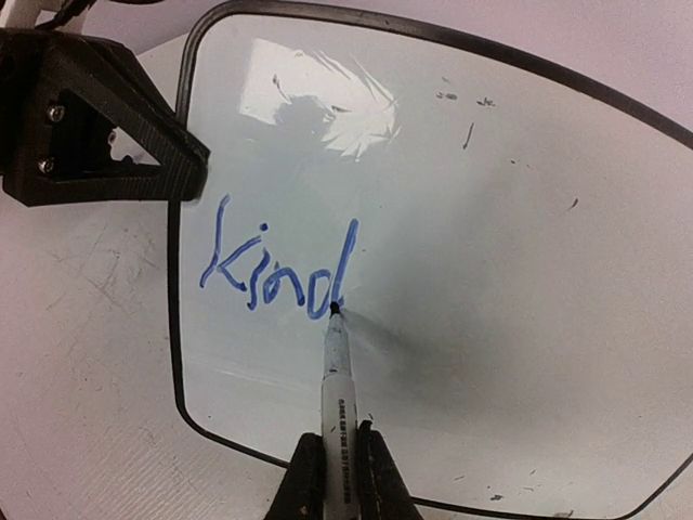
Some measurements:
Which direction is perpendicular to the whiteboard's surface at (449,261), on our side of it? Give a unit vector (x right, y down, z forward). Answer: x=-0.18, y=0.39, z=-0.90
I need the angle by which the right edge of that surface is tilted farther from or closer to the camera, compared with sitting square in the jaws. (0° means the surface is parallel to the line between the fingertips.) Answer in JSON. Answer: {"direction": "closer", "degrees": 11}
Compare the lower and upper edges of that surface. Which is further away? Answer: the lower edge
